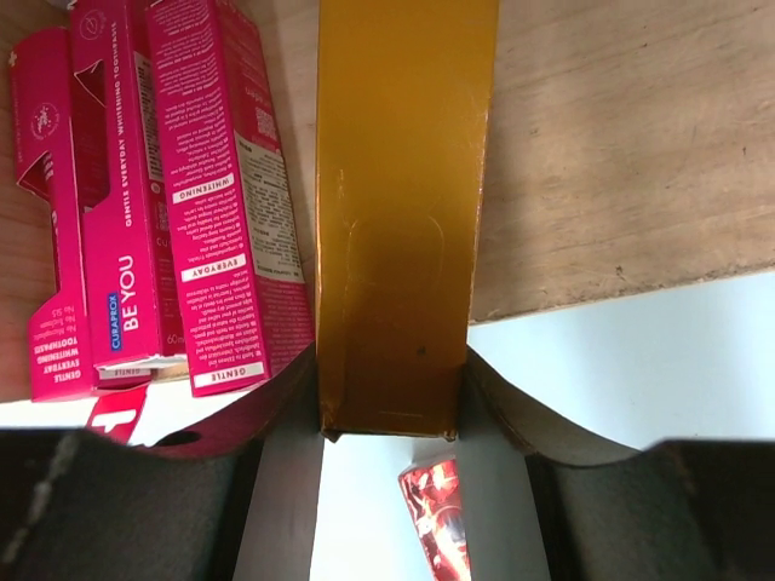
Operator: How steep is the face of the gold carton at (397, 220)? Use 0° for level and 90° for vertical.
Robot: 27 degrees.
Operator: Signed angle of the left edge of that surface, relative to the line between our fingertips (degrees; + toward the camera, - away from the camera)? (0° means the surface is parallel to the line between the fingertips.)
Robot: 2
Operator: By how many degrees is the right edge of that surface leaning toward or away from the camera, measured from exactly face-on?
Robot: 2 degrees away.
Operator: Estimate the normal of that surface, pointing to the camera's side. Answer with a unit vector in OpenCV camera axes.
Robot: x=0.02, y=0.24, z=-0.97
